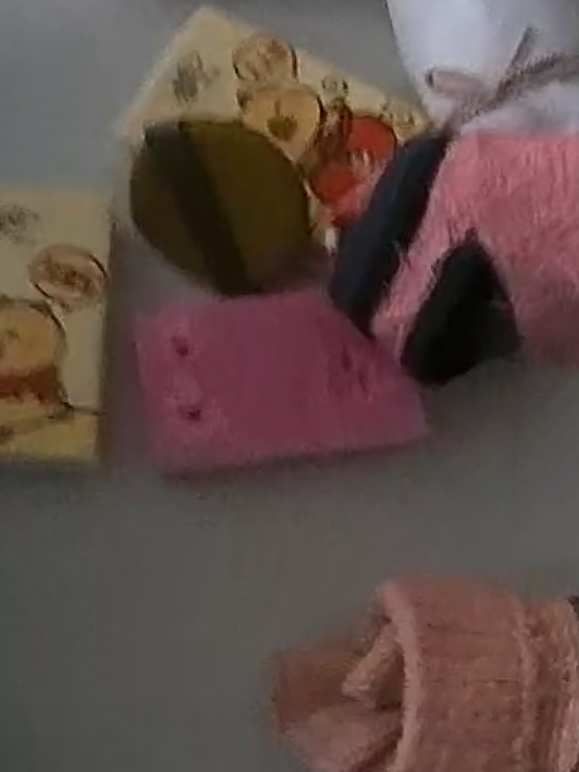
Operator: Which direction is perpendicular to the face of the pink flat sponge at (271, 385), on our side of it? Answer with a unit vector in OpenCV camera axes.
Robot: (0.16, -0.01, -0.99)
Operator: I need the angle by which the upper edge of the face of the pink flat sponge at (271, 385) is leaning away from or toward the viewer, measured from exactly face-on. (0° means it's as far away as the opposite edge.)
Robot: 0°
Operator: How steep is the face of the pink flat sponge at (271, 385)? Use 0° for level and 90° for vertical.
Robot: 13°
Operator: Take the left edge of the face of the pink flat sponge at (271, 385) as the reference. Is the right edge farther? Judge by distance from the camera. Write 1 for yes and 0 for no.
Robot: 1
